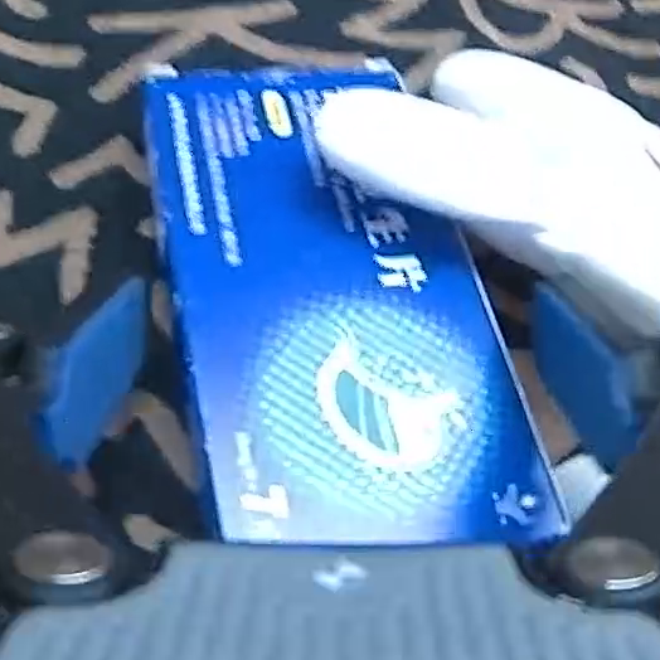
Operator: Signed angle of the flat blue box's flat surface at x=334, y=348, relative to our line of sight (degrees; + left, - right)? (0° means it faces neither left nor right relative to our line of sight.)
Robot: -9
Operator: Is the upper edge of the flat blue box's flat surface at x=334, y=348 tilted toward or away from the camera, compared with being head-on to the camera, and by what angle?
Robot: away from the camera by 27°
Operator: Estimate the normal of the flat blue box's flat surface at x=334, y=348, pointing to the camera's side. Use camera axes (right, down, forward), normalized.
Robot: x=0.13, y=-0.47, z=-0.87
